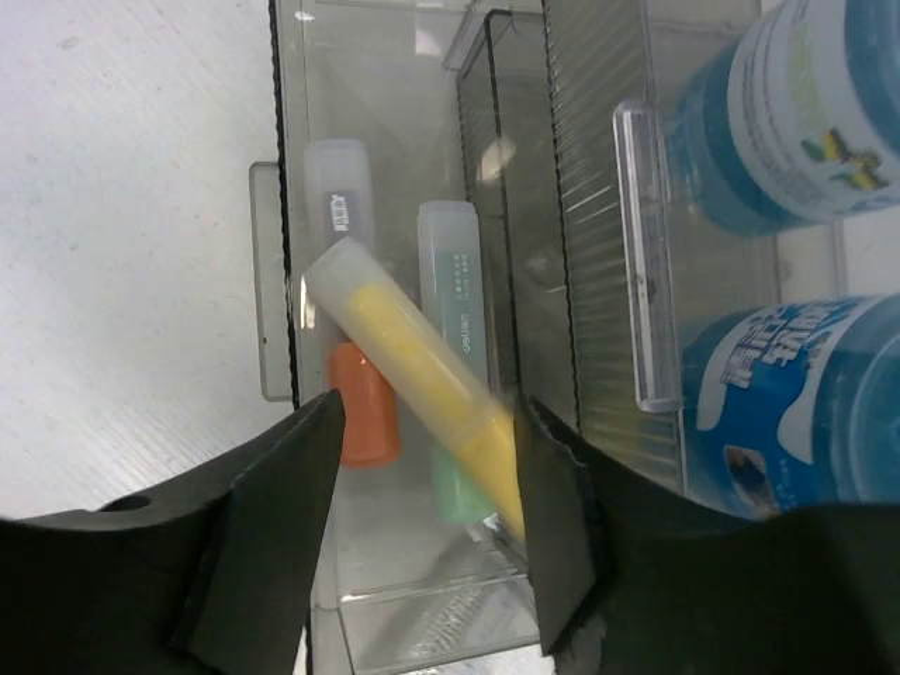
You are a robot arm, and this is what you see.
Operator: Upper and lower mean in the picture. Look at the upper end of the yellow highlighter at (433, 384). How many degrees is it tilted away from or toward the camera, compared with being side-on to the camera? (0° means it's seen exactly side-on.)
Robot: 2 degrees away.
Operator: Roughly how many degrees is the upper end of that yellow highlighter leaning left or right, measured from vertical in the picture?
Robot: 39 degrees left.
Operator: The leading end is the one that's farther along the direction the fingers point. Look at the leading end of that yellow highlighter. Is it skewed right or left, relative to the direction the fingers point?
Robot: Left.
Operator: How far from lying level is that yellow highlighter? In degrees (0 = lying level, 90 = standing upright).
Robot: 11 degrees.
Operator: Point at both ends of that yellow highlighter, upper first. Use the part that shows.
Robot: (326, 251) and (542, 520)
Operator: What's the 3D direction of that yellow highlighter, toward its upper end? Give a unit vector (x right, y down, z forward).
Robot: [-0.63, -0.77, 0.08]
